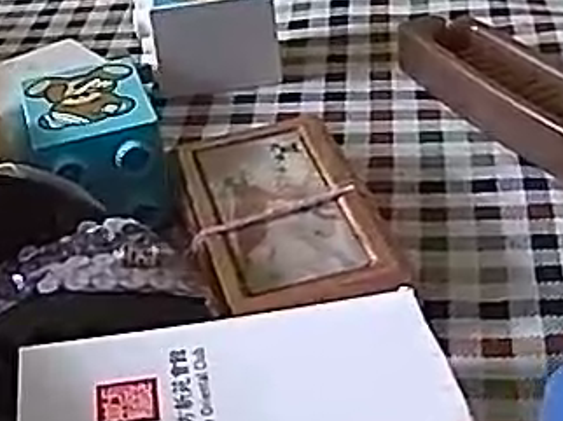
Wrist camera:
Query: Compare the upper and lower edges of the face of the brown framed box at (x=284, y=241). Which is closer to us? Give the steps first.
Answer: Normal (right, down, forward): [-0.10, -0.80, -0.59]
Result: the lower edge
